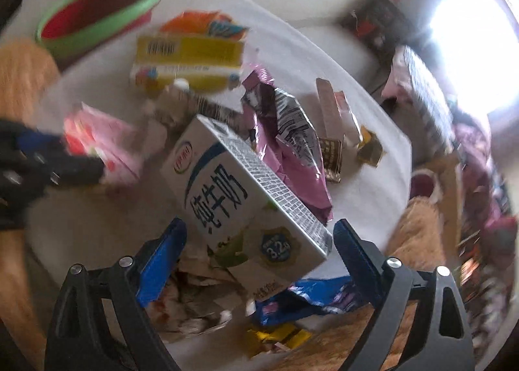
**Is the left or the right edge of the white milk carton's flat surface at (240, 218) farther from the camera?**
The left edge.

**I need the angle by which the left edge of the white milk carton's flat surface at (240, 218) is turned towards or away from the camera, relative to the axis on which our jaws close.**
21 degrees away from the camera.

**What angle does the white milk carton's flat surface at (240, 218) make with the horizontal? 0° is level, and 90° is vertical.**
47 degrees.

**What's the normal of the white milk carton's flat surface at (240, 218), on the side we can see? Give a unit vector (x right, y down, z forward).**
[-0.35, 0.07, -0.93]

